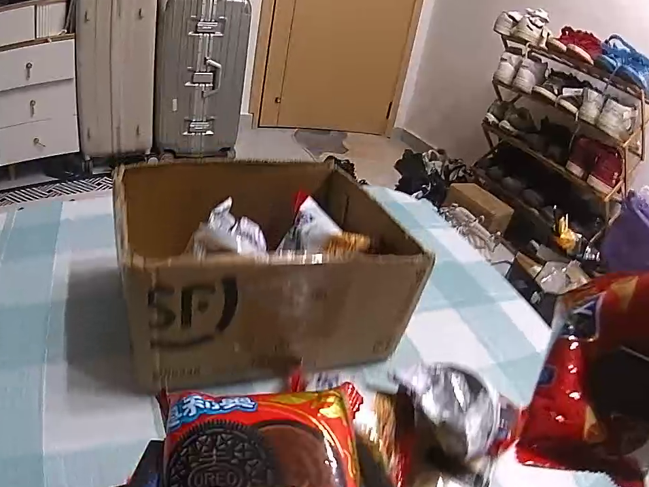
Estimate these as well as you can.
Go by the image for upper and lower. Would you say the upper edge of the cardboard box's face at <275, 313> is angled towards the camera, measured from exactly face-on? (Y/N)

Y

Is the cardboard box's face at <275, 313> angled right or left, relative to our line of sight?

right

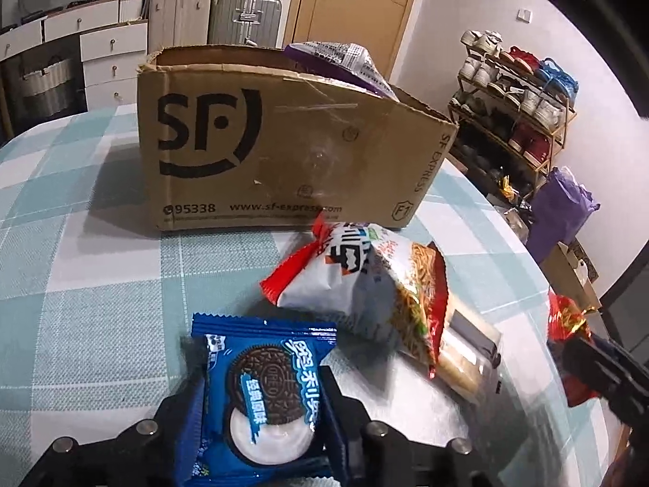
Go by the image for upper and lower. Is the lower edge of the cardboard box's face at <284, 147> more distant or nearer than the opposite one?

more distant

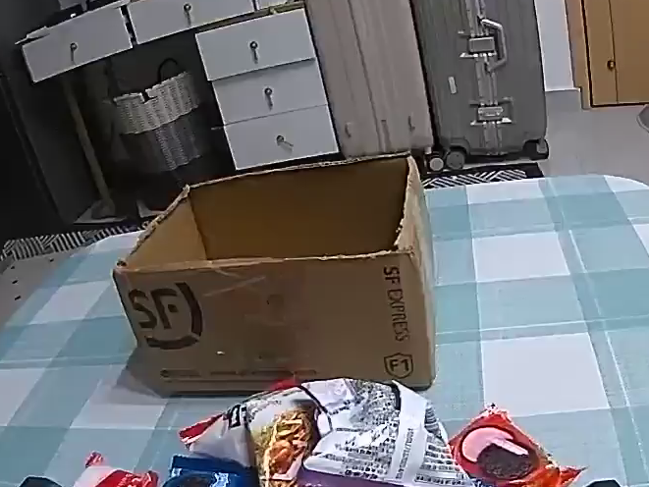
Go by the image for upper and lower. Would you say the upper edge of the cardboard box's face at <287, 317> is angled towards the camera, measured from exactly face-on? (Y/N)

Y

